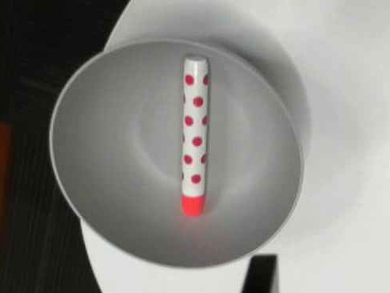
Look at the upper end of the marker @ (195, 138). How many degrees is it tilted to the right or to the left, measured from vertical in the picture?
to the right by 2°

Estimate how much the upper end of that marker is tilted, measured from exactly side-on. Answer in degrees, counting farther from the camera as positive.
-22

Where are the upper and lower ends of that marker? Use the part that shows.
(198, 56) and (193, 217)

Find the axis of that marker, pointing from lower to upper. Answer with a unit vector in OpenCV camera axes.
x=0.04, y=-0.92, z=-0.38

